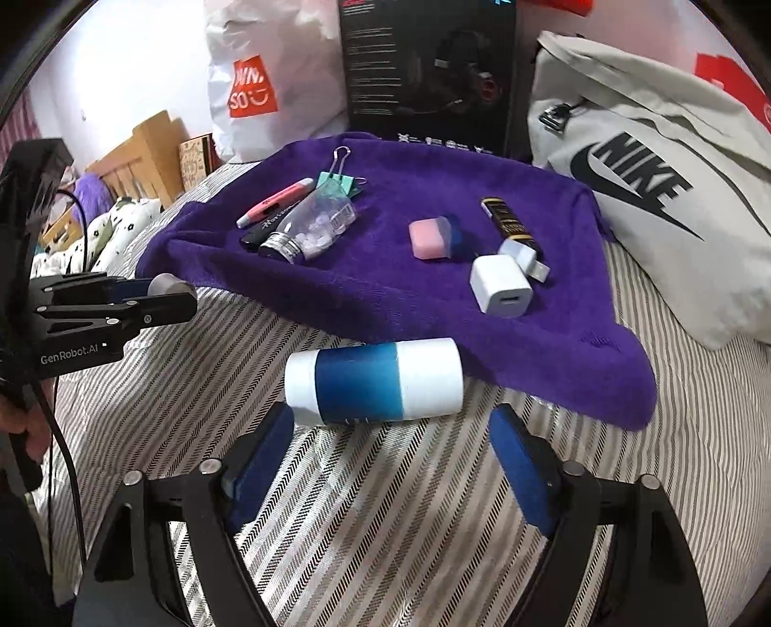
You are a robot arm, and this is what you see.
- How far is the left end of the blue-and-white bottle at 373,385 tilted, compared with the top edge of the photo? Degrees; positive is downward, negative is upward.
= 6
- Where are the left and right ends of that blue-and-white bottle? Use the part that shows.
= 284,392 and 463,374
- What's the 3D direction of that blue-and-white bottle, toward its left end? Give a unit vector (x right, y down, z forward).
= x=-0.99, y=0.11, z=0.00
